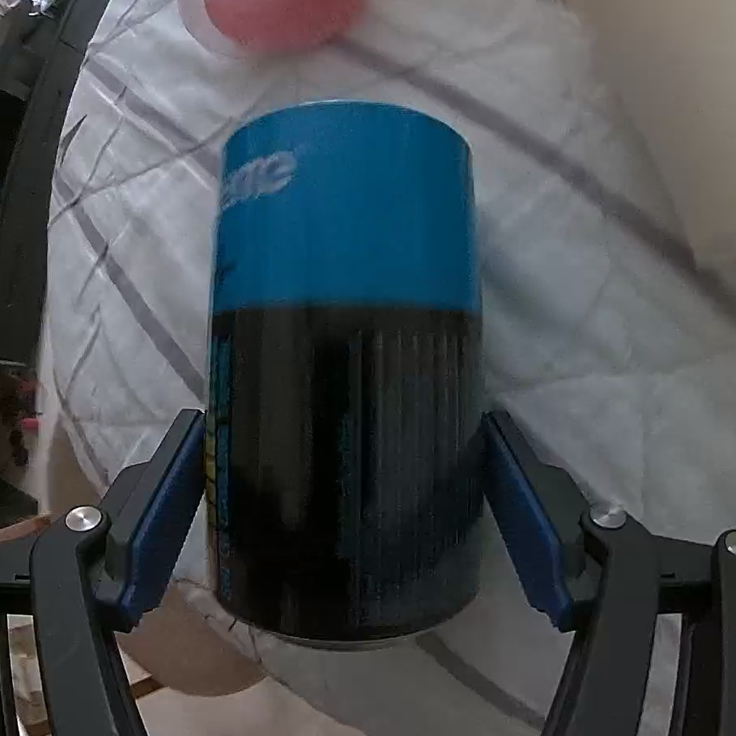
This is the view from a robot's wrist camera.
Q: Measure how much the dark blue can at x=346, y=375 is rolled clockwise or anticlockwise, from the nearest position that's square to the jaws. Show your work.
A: Ends: upper x=349, y=102; lower x=342, y=646
Axis, lower to upper (right, down, forward): x=0.01, y=-1.00, z=0.02
Fingers: x=-0.05, y=-0.39, z=0.92
Result: Clockwise by 1 deg
